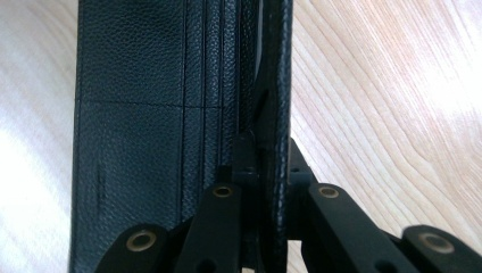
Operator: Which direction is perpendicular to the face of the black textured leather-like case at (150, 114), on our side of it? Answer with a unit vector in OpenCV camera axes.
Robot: x=0.14, y=-0.02, z=-0.99
